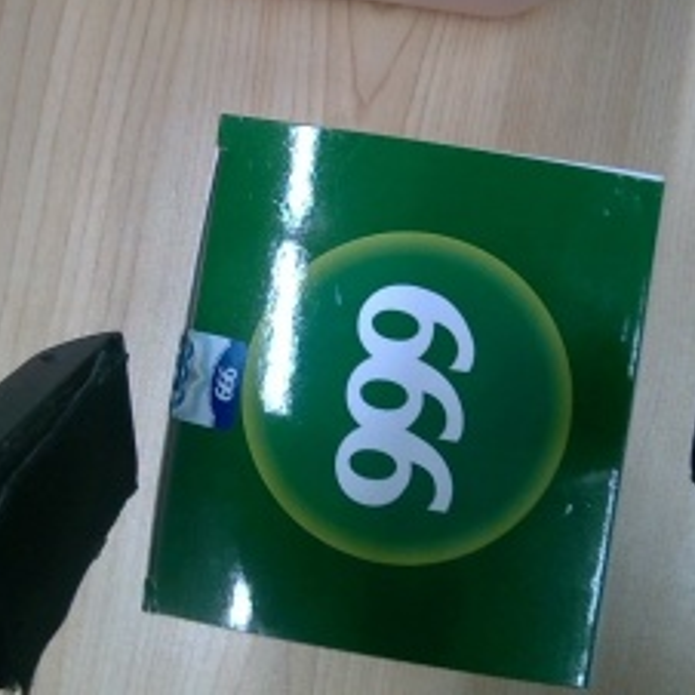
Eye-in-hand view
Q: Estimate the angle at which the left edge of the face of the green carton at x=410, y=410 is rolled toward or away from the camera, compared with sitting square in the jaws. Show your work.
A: Normal (right, down, forward): [-0.04, 0.00, -1.00]
Line between the fingertips: [1.00, 0.00, 0.00]
Result: 2° away from the camera
